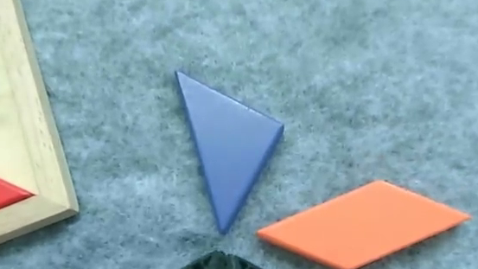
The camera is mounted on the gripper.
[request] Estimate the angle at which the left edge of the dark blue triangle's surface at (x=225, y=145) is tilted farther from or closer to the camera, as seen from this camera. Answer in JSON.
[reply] {"direction": "farther", "degrees": 4}
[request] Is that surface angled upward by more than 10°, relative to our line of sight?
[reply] yes
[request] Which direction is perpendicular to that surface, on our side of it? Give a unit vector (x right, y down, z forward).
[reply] [-0.03, -0.38, -0.92]
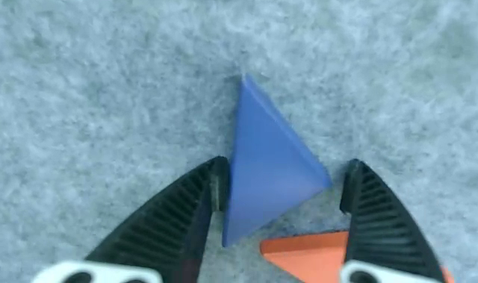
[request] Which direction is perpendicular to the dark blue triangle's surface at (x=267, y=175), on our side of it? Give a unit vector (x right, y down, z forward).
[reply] [-0.10, 0.46, -0.88]
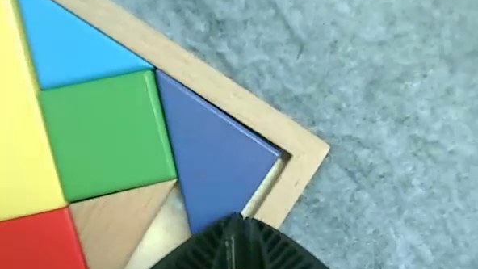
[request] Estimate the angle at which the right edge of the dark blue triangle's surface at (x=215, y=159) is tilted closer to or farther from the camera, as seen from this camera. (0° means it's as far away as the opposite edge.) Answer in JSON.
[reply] {"direction": "closer", "degrees": 4}
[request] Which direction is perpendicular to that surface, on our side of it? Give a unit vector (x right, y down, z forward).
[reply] [0.00, 0.01, -1.00]
